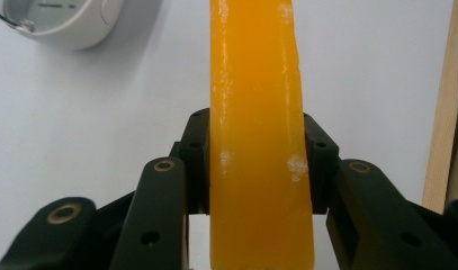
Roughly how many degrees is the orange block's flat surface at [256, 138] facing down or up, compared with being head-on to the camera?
up by 12°

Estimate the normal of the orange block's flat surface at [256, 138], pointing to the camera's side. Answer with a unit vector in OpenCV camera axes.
[-0.01, -0.23, -0.97]

